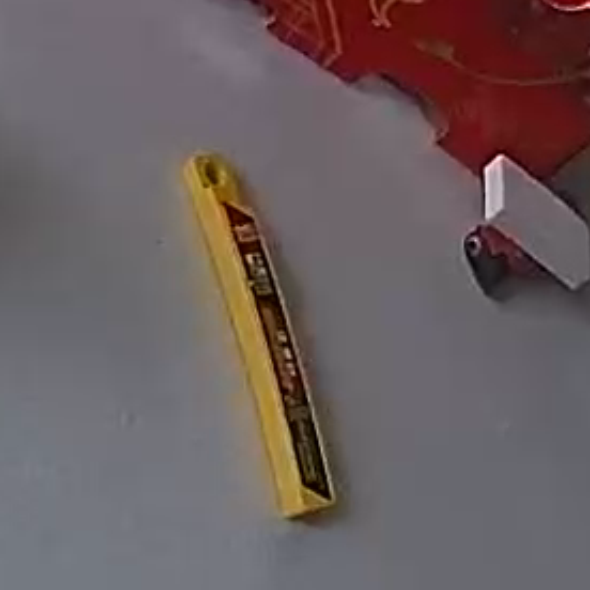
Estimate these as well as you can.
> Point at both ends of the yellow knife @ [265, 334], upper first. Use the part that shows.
[203, 151] and [314, 521]
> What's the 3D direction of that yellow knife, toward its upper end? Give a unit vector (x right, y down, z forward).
x=-0.34, y=-0.91, z=0.25
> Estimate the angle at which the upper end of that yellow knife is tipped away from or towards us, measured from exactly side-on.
14 degrees away
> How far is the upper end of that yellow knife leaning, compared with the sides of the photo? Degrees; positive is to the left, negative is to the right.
17
